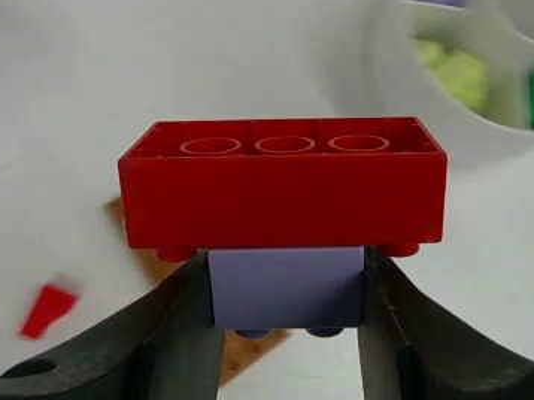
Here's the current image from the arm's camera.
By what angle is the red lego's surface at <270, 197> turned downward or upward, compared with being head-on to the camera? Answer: 20 degrees down
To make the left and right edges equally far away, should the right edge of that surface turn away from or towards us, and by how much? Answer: turn it 3 degrees away from us
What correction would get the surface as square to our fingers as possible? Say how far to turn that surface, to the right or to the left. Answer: turn it 1 degree left
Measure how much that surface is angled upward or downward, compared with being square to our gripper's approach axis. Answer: 32 degrees up
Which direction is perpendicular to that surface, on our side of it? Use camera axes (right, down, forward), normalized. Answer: x=-0.06, y=0.35, z=-0.94
